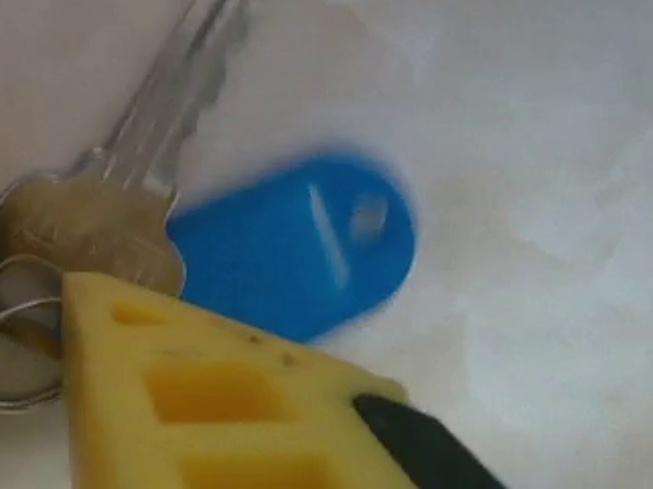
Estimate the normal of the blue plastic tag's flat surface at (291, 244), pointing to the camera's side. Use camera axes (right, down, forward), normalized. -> (0.54, 0.31, -0.79)
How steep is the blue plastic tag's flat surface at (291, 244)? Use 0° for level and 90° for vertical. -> 3 degrees
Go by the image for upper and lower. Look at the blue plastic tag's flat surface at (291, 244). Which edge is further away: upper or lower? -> Lower
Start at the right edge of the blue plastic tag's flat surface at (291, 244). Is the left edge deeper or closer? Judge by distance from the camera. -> Closer
